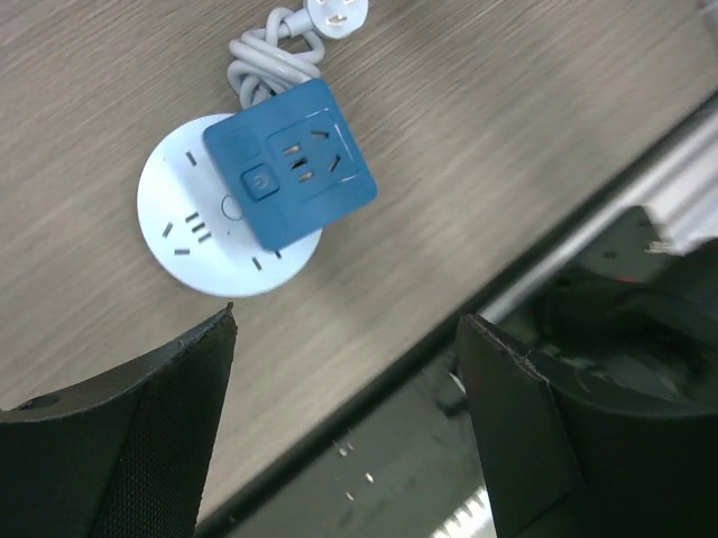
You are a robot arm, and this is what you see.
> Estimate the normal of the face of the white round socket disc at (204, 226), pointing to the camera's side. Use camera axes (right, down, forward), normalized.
[0.23, 0.09, -0.97]
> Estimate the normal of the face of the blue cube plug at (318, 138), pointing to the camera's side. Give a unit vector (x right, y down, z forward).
[0.25, 0.09, -0.96]
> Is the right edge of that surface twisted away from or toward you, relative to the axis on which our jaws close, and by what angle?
14 degrees away from me.
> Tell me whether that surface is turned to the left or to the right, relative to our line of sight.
To the right.
